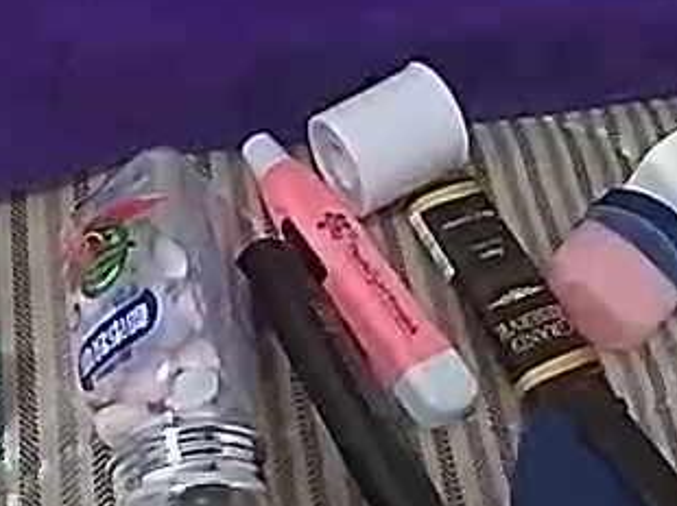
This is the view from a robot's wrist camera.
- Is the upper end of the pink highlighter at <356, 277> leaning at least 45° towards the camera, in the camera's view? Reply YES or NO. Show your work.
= Ends: upper <254, 134>; lower <456, 421>
Axis, lower to upper (right, down, forward): x=-0.54, y=-0.75, z=0.37
Result: NO
